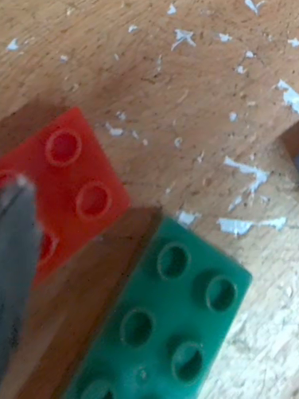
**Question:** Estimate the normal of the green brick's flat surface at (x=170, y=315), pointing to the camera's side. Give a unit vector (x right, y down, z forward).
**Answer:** [0.05, 0.11, -0.99]

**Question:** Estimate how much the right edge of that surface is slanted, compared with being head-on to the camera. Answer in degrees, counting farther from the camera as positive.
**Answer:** 6

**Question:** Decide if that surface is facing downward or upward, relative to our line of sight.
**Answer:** down

